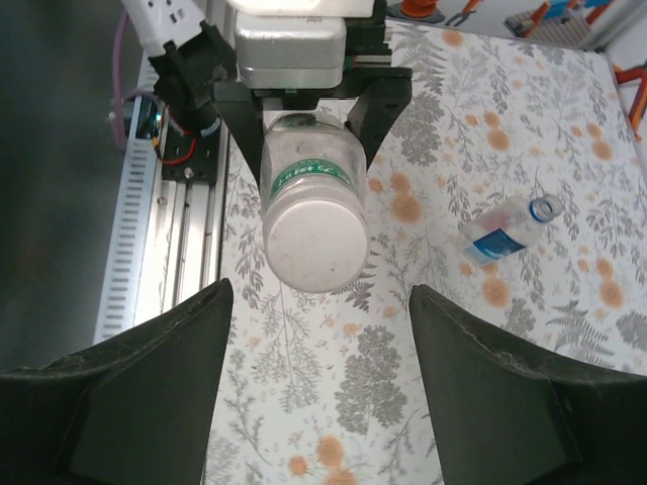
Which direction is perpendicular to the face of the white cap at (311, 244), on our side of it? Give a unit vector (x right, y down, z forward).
x=0.07, y=0.38, z=-0.92
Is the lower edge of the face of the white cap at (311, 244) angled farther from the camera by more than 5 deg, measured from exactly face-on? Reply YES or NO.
YES
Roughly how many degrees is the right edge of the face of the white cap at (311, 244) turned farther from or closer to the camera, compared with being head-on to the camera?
3 deg farther
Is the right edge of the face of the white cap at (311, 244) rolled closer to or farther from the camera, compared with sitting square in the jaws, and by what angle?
5 deg farther
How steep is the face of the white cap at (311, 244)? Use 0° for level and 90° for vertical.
42 deg
